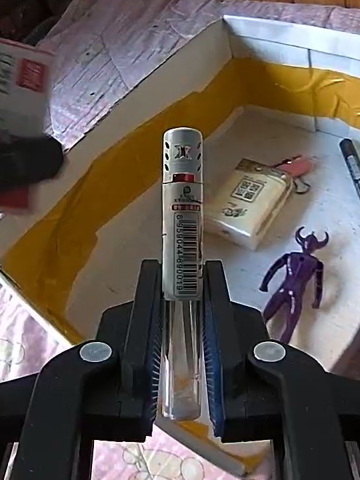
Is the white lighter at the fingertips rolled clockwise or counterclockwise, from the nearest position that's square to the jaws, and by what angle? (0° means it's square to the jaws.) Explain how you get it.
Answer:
Ends: upper column 182, row 127; lower column 182, row 420
Axis, lower to upper (right, down, forward): x=0.00, y=-1.00, z=0.03
Fingers: x=0.00, y=-0.42, z=0.91
Result: 0°
